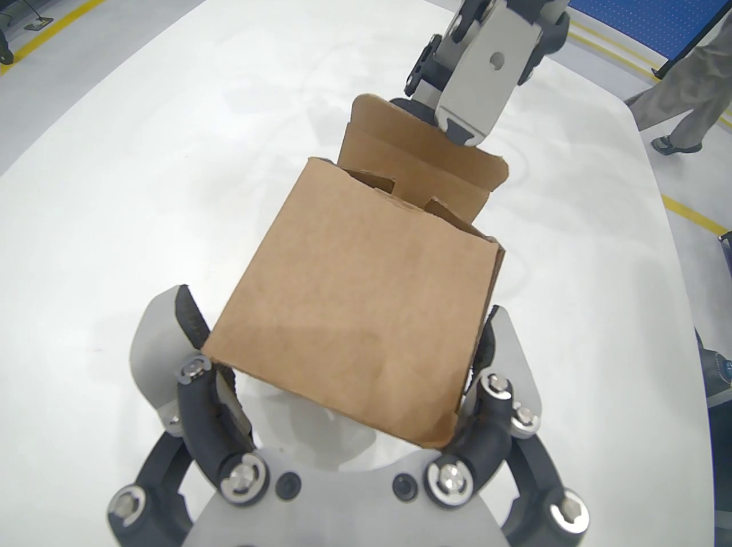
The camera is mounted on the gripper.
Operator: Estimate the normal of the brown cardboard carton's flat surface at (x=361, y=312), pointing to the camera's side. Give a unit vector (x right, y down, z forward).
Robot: [0.20, -0.35, -0.92]
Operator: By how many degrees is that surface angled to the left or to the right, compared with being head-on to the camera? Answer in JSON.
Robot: {"direction": "right", "degrees": 11}
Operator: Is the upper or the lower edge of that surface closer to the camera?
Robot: Lower
